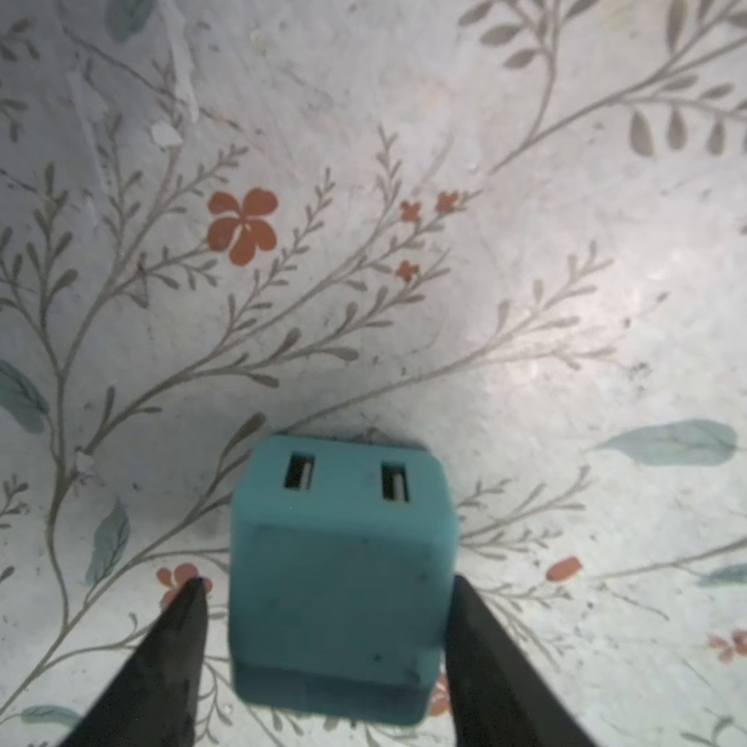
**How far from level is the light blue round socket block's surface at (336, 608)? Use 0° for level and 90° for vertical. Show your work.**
Normal (right, down, forward): (0.05, 0.29, -0.95)
Up: (0.01, 0.40, -0.92)
Result: 7 degrees.

